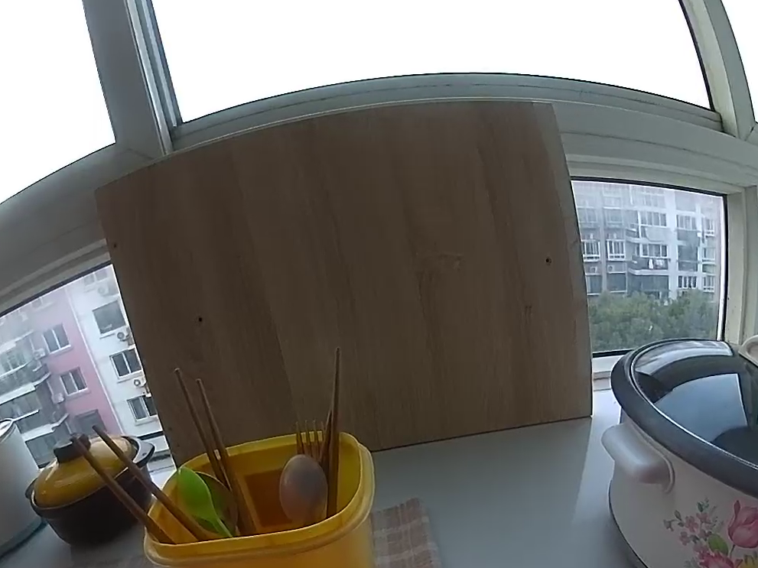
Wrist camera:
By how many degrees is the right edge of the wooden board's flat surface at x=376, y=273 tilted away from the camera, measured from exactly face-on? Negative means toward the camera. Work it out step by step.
Normal (right, down, forward): [0.09, 0.04, -1.00]
Result: 5
